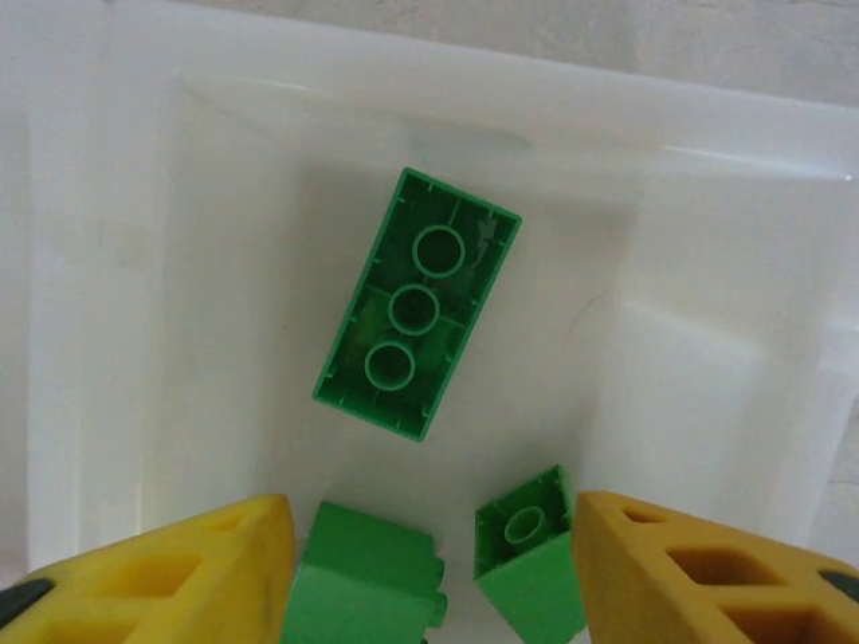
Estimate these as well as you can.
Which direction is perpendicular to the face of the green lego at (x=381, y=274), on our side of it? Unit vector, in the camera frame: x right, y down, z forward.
[-0.06, 0.18, -0.98]

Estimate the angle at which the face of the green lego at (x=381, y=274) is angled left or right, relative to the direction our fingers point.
3 degrees left.

